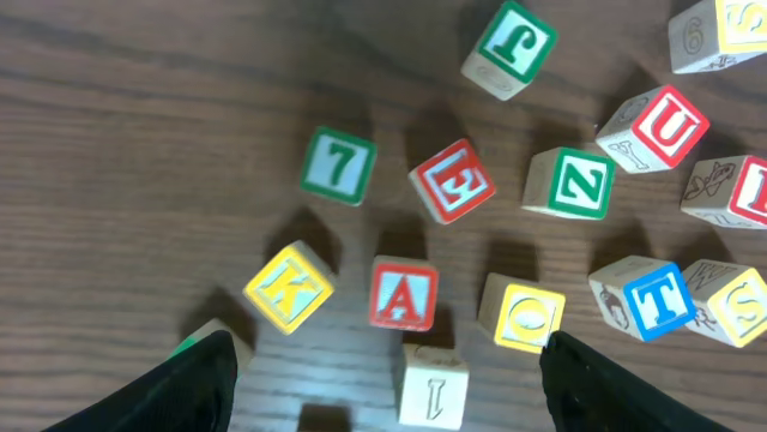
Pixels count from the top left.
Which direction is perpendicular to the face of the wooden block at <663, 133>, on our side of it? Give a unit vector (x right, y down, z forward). (0.02, 0.04, -1.00)
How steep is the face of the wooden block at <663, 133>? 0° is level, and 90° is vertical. 1 deg
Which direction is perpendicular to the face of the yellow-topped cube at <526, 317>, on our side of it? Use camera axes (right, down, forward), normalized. (0.02, 0.03, -1.00)
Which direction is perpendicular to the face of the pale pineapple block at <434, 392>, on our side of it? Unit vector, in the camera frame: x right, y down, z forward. (0.03, 0.03, -1.00)
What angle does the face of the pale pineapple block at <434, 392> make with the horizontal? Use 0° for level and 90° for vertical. 1 deg
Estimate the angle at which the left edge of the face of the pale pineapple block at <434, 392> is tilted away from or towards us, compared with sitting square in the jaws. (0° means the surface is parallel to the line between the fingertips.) Towards by 2 deg
